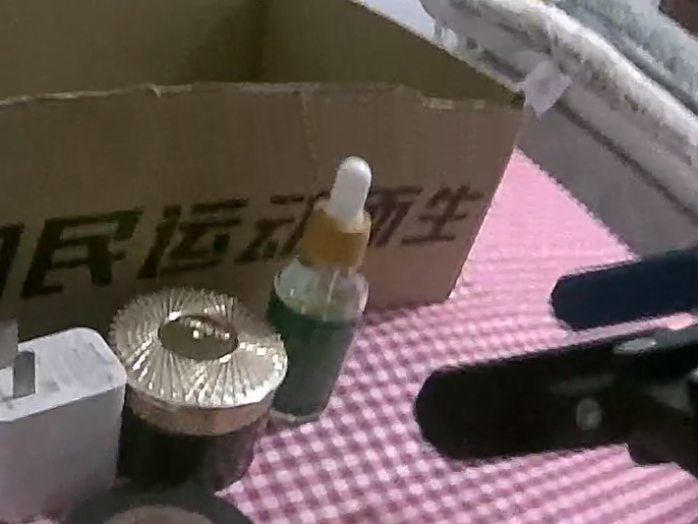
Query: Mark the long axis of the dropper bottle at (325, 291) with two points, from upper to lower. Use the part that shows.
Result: (348, 155) and (299, 427)
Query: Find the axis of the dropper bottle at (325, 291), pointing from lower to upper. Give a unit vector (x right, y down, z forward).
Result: (0.18, -0.93, -0.32)
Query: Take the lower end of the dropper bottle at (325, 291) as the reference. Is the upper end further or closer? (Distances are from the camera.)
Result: closer
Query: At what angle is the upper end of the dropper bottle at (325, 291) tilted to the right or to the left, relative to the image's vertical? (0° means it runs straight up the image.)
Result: right by 10 degrees
